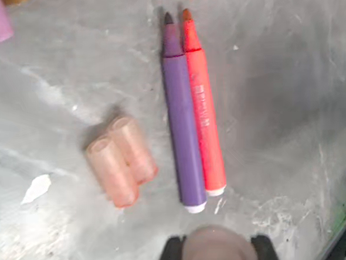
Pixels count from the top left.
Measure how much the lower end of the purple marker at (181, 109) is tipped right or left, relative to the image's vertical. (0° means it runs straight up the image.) 8 deg right
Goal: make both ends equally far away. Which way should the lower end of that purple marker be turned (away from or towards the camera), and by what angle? Turn it 15 deg towards the camera
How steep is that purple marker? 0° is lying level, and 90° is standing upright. 1 deg
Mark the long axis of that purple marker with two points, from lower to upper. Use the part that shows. (195, 213) and (167, 13)
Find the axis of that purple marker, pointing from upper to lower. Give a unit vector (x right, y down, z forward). (0.16, 0.95, 0.28)
